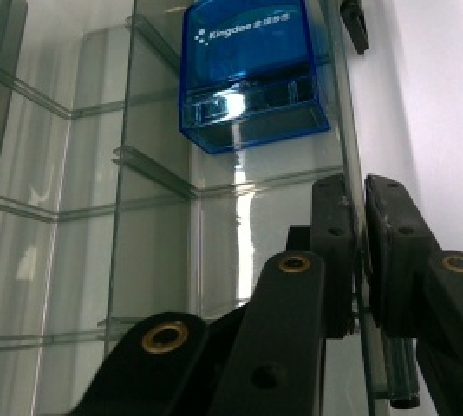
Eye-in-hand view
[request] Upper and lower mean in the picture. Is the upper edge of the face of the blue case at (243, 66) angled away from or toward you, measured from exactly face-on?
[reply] away
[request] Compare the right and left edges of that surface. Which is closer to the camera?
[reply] right
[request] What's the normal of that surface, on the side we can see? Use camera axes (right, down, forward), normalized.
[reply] (-0.43, -0.22, -0.88)
